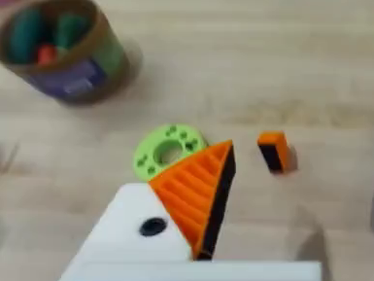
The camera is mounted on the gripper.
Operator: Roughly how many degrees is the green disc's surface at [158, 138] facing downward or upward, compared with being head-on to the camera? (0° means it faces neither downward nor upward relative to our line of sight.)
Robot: 31° up
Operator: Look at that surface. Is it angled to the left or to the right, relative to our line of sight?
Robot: Left
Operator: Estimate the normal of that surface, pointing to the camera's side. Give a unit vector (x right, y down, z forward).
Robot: (-0.34, -0.46, -0.82)
